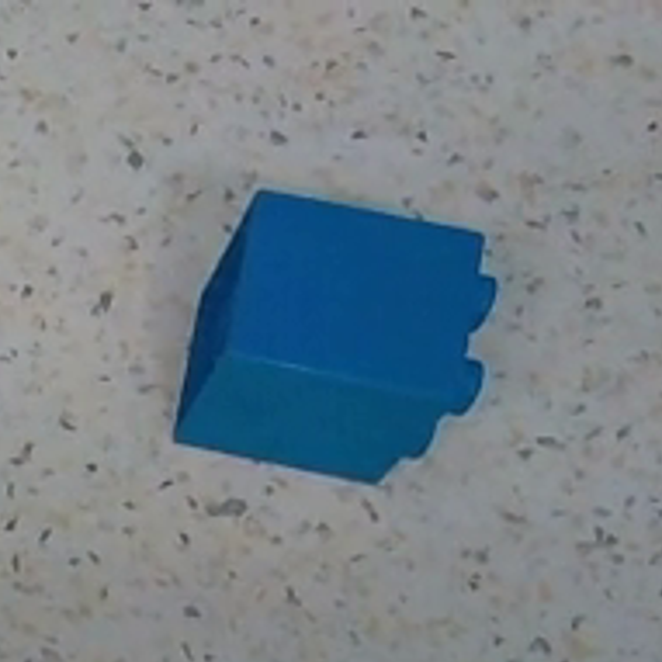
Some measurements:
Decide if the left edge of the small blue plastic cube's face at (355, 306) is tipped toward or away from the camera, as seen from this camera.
Toward.
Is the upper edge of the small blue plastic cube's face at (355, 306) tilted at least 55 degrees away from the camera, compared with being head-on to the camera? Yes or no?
No.
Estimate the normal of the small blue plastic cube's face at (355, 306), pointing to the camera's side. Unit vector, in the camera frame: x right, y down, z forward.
x=0.33, y=-0.46, z=-0.82
